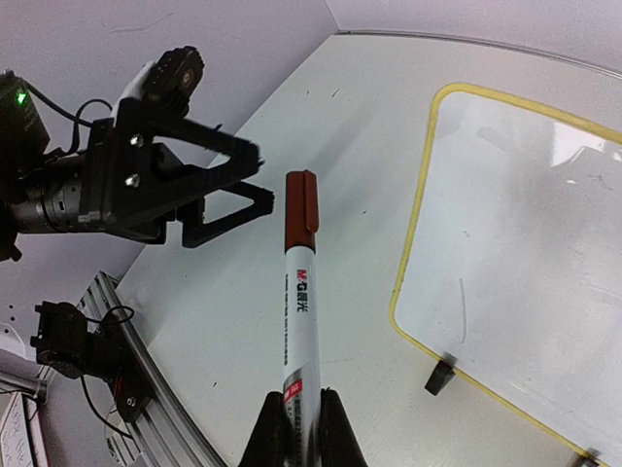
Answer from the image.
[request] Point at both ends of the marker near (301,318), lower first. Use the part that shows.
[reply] (303,466) and (299,170)
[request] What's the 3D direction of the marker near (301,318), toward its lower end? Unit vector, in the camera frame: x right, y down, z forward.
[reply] [0.03, 0.81, -0.59]
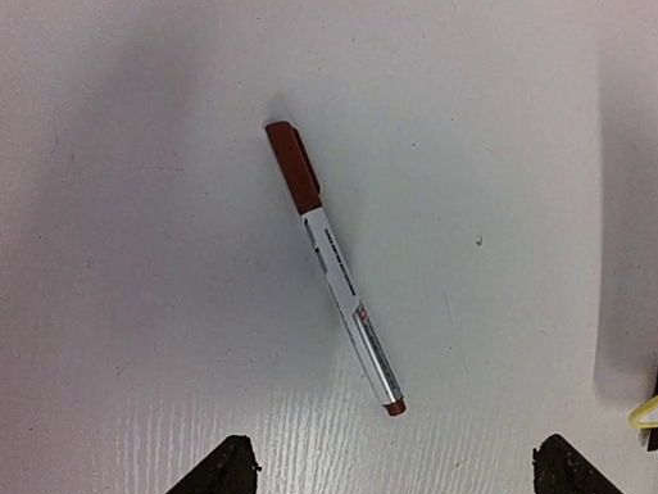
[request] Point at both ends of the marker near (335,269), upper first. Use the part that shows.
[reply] (278,120) and (397,415)
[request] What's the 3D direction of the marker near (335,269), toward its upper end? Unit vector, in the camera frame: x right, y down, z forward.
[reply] [-0.37, -0.93, -0.07]
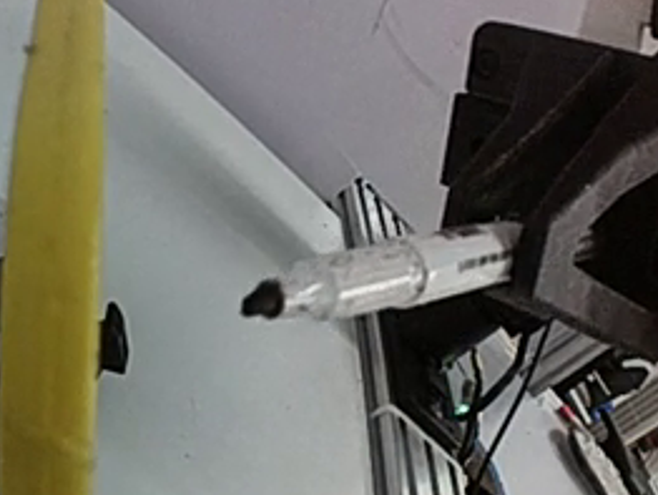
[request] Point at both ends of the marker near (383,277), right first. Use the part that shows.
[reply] (525,249) and (240,305)
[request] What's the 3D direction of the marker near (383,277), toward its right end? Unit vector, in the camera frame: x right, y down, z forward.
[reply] [0.64, -0.09, 0.77]
